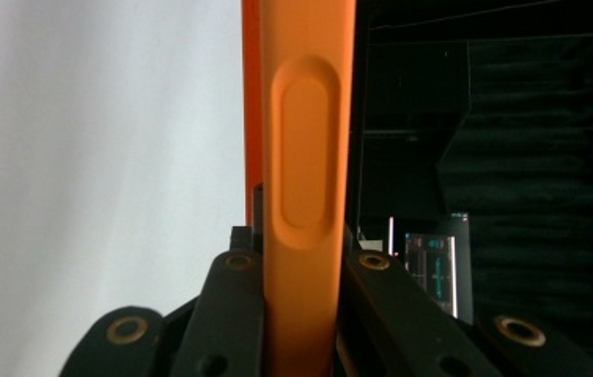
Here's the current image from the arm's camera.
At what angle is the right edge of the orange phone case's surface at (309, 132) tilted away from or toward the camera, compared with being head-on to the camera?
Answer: 7 degrees away
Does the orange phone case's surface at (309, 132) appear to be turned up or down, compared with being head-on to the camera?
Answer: down
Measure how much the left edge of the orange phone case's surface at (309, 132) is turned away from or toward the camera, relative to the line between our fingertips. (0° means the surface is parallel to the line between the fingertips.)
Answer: 2 degrees away
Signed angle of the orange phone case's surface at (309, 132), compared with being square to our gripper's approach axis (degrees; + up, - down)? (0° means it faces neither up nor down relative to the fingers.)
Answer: -1
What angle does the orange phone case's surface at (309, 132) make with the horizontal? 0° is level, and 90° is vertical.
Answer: 73 degrees
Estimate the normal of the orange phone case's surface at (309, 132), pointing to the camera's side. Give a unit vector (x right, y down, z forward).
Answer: (0.08, 0.33, -0.94)
